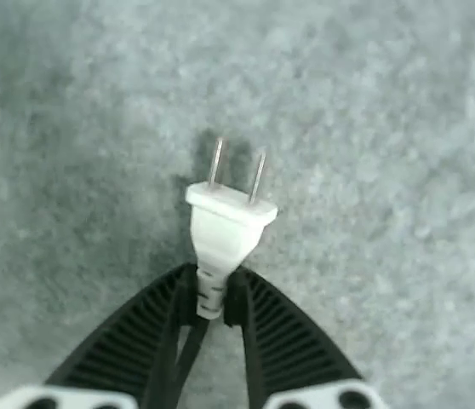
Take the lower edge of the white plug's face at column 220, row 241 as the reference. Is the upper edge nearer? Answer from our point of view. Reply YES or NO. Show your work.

Normal (right, down, forward): x=-0.35, y=0.45, z=-0.82
Result: YES

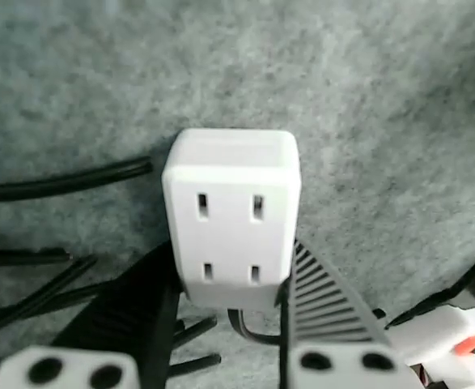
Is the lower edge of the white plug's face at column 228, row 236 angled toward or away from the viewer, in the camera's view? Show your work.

Normal (right, down, forward): x=-0.07, y=0.65, z=-0.76
Result: Away

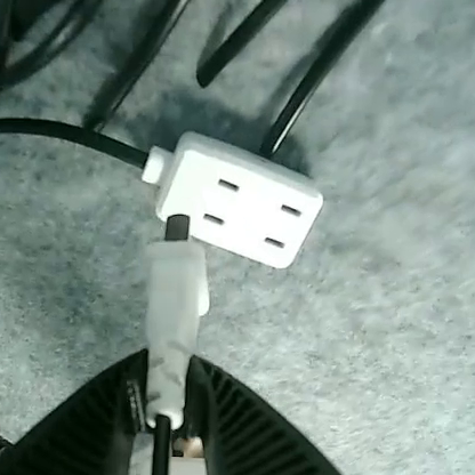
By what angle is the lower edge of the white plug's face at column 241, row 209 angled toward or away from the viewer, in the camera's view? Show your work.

Normal (right, down, forward): x=0.05, y=0.52, z=-0.85
Result: Away by 28 degrees

